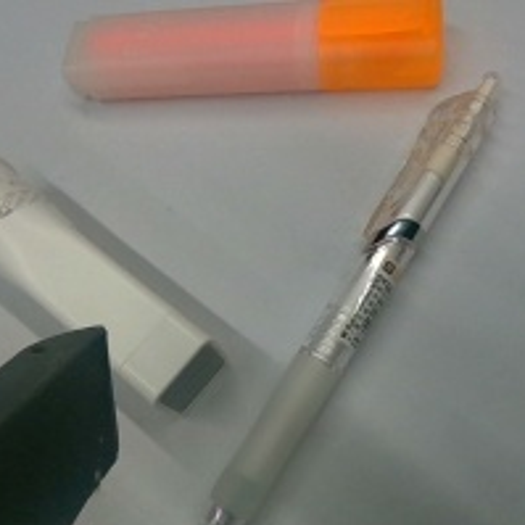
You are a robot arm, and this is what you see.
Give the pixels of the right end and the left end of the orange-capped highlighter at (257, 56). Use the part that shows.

(442, 49) and (62, 65)

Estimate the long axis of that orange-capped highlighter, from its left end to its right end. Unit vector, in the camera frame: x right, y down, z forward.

[0.96, 0.02, -0.26]

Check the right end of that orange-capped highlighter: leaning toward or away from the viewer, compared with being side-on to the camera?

Toward

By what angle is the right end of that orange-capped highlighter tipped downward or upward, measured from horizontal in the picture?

2 deg up

